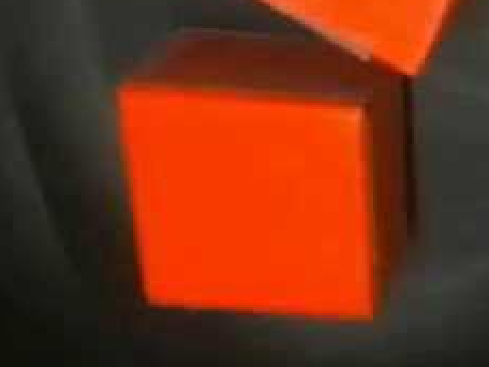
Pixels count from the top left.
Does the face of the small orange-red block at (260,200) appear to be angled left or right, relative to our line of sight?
left
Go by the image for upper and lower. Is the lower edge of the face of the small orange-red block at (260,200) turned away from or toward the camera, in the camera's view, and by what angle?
away from the camera by 23 degrees
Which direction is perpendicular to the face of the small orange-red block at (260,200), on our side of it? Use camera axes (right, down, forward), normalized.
(-0.19, 0.38, -0.91)
